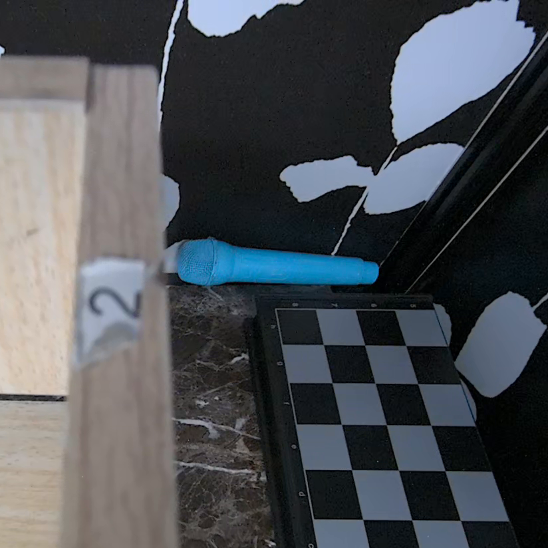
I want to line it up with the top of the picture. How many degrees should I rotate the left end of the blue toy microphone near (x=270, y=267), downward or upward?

turn it 4 degrees down

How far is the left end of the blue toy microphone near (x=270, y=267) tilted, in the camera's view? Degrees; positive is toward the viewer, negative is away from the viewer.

28

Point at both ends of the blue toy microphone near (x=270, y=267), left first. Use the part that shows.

(x=175, y=260) and (x=377, y=275)

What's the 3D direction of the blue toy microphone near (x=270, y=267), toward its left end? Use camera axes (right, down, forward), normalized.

[-0.88, -0.10, -0.46]

